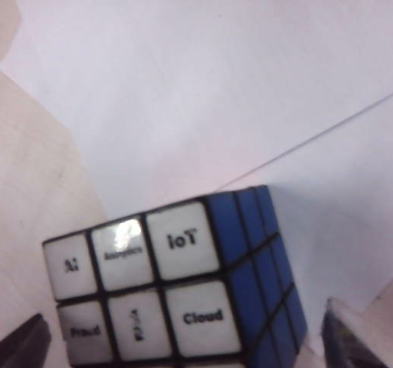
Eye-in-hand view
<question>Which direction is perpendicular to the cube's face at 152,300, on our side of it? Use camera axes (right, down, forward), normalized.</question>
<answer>[-0.43, 0.03, -0.90]</answer>
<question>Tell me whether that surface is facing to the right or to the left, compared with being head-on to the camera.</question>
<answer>to the left</answer>
